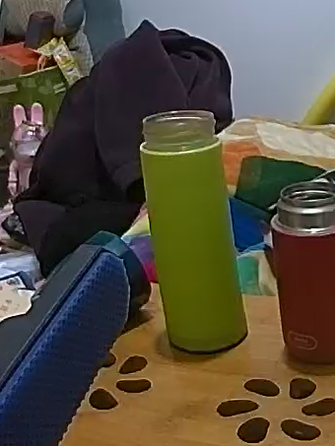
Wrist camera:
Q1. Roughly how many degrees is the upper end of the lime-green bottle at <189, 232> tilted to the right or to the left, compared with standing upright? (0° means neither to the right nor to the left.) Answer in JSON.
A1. {"direction": "none", "degrees": 0}

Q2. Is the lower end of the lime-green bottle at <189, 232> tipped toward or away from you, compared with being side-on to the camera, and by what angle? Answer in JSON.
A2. {"direction": "away", "degrees": 22}

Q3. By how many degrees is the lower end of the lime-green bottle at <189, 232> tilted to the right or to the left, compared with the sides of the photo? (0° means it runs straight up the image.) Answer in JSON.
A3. {"direction": "right", "degrees": 7}

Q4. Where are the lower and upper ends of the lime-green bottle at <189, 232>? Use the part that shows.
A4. <207, 352> and <176, 111>

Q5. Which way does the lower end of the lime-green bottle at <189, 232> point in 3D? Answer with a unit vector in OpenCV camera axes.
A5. x=0.11, y=0.94, z=0.34

